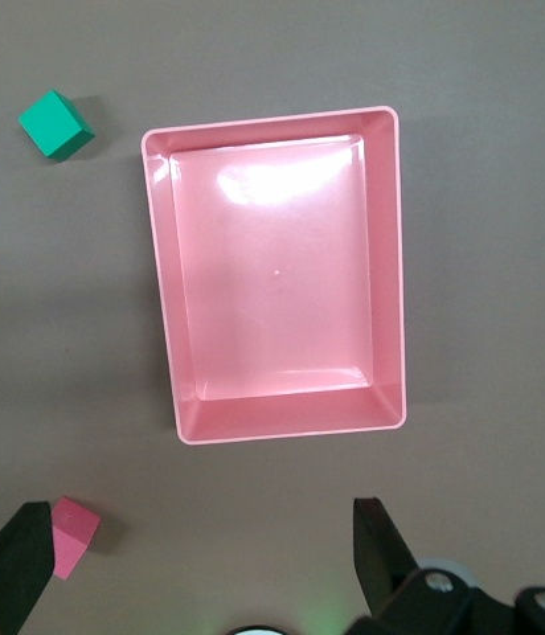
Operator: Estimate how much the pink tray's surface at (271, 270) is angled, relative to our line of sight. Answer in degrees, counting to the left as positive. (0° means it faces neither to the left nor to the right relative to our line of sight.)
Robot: -2
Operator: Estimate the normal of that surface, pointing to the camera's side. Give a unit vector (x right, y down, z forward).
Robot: (0.03, 0.23, -0.97)
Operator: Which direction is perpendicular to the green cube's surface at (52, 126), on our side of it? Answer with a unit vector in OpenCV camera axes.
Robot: (0.01, 0.26, -0.96)
